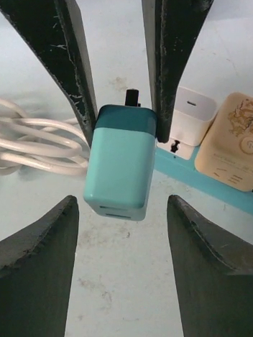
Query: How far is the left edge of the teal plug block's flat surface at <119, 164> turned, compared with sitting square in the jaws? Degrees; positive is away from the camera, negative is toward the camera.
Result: 1
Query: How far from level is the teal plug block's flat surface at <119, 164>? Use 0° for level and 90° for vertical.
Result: 12 degrees
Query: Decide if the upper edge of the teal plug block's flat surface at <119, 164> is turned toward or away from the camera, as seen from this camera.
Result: away
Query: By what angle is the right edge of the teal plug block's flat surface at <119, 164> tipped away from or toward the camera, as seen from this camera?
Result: 3 degrees toward
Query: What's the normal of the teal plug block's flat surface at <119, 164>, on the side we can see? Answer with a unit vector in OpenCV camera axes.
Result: x=-0.03, y=-0.24, z=-0.97
